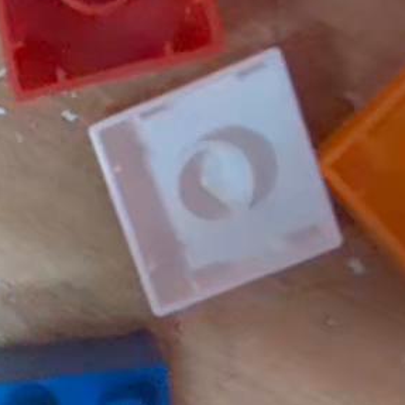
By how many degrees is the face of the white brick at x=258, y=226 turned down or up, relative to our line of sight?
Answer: 7° down
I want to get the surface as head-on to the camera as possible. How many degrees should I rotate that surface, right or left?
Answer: turn it 5° left
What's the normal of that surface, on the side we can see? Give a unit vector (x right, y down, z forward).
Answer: (0.03, 0.09, -1.00)
